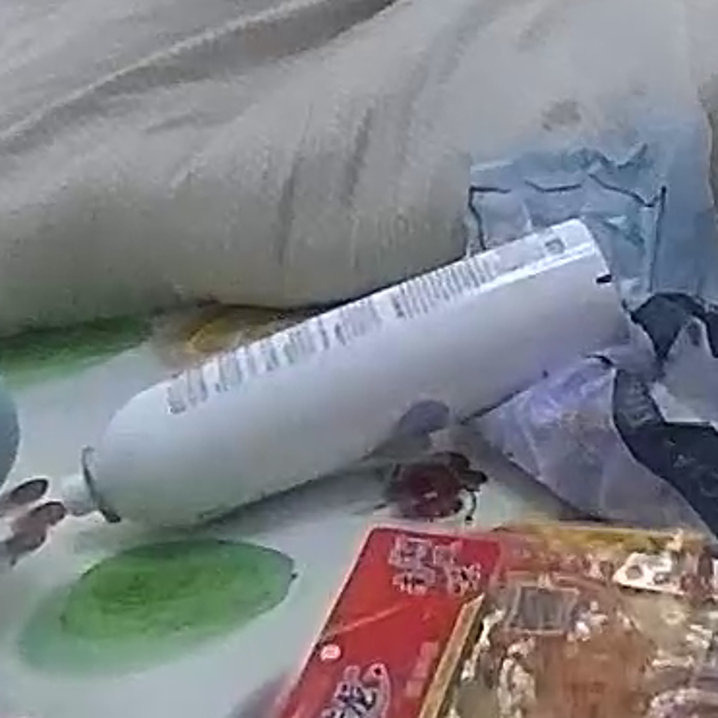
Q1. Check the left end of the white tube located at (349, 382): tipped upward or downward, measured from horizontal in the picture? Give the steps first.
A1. Ends: left (91, 497); right (611, 272)
Result: down

